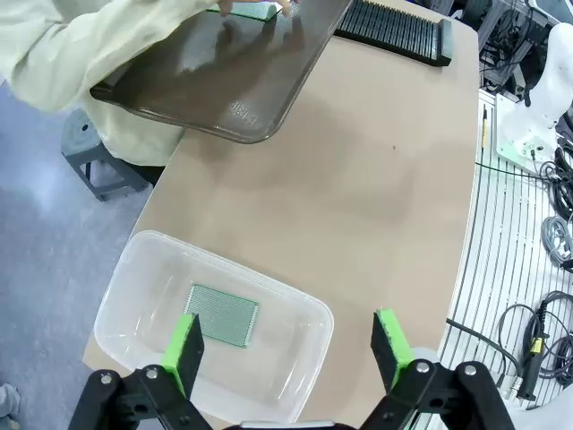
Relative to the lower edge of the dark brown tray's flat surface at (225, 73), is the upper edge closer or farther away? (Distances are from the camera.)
farther away
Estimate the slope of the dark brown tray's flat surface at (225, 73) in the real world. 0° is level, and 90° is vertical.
3°
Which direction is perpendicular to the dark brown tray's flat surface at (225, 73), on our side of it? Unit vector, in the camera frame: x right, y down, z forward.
(-0.04, -0.37, -0.93)
